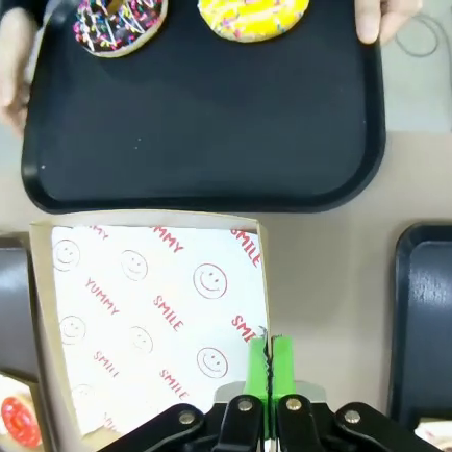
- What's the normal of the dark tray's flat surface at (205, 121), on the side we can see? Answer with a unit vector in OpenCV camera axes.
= [-0.28, 0.01, -0.96]
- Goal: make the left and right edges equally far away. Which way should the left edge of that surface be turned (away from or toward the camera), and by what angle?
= Turn it 20° toward the camera
